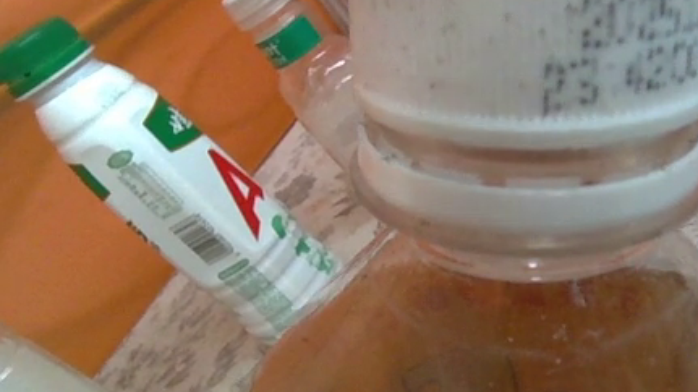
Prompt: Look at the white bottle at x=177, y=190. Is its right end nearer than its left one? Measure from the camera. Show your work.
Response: Ends: right x=311, y=314; left x=13, y=39
Axis, left to right (right, down, forward): (0.63, 0.71, 0.32)
Result: Nope.

